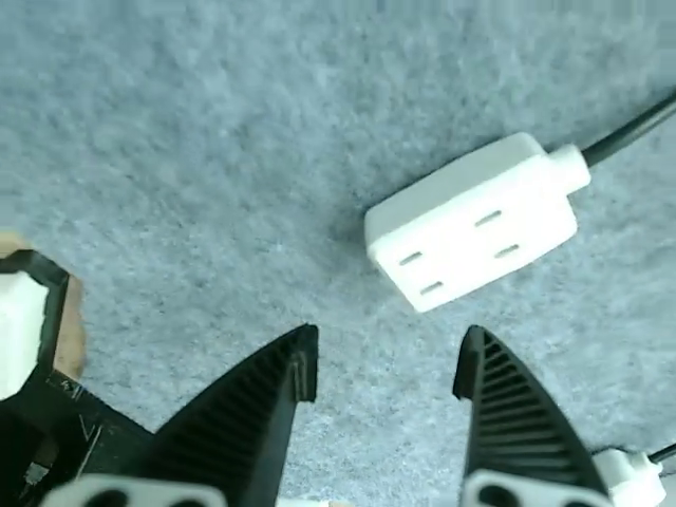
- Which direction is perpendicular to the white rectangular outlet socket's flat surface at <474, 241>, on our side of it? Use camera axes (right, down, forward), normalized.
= x=-0.02, y=0.60, z=-0.80
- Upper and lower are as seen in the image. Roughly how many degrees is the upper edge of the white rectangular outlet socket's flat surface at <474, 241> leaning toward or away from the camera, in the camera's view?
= 37° toward.
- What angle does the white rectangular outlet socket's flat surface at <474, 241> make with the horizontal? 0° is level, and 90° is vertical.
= 2°.
